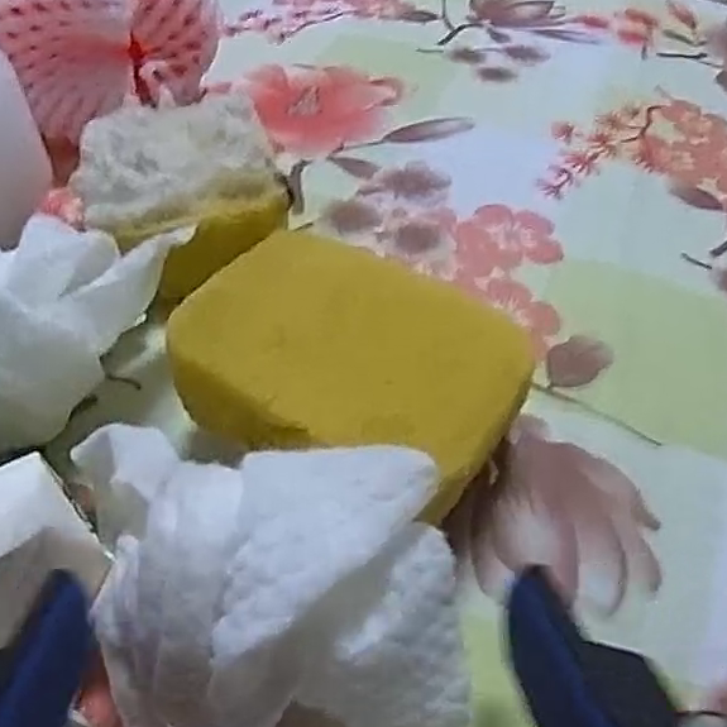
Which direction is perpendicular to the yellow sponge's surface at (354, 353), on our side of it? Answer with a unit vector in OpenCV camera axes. x=0.03, y=-0.65, z=-0.76
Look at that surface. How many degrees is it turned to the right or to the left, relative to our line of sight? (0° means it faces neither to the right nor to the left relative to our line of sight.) 2° to the right
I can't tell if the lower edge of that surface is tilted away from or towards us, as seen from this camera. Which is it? Towards us
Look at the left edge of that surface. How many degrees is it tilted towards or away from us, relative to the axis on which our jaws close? 2° away from us
